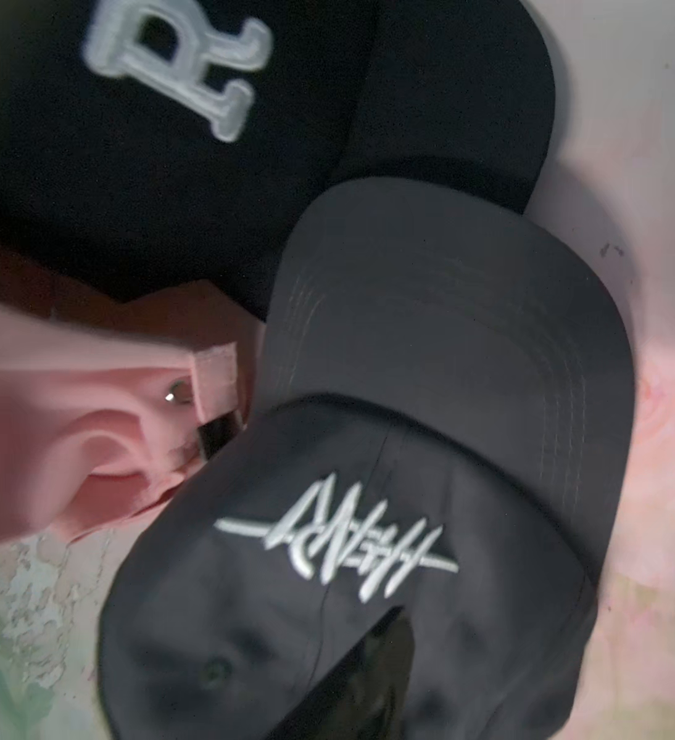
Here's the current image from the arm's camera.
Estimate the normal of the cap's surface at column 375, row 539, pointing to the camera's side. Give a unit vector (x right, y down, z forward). (-0.37, -0.05, -0.93)
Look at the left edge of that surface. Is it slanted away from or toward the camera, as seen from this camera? away
